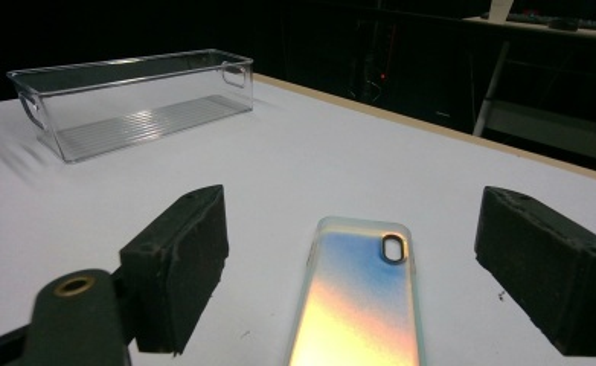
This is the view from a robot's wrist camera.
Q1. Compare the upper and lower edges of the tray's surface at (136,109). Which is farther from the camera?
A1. Lower.

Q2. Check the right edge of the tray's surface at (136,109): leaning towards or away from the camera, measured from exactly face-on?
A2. Away.

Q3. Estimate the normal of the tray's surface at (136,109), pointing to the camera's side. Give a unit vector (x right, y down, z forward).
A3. [0.75, 0.40, -0.53]

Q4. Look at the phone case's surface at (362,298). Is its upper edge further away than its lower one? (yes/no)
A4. Yes.

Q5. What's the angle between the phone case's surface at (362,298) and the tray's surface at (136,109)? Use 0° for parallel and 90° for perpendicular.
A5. 88°.

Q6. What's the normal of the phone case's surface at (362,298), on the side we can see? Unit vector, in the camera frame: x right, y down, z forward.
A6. [0.02, -0.85, -0.53]

